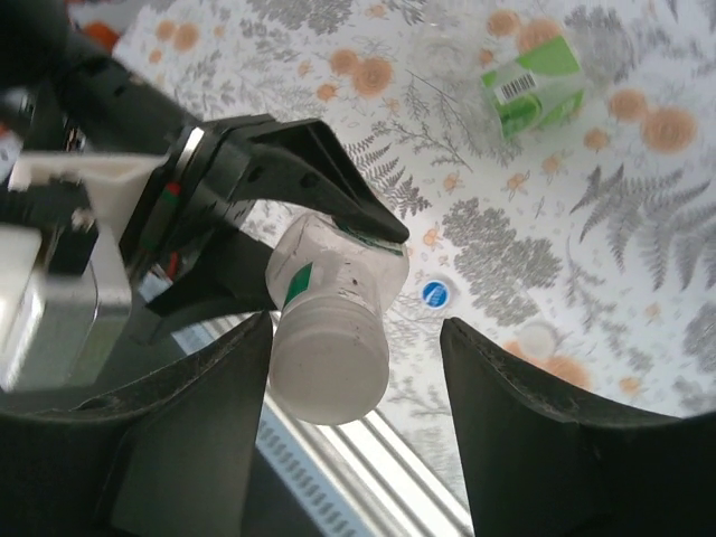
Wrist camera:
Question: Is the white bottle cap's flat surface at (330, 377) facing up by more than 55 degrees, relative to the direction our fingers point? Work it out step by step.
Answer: Normal (right, down, forward): x=0.04, y=0.29, z=-0.95
Fingers: x=0.01, y=-0.77, z=0.64
Result: no

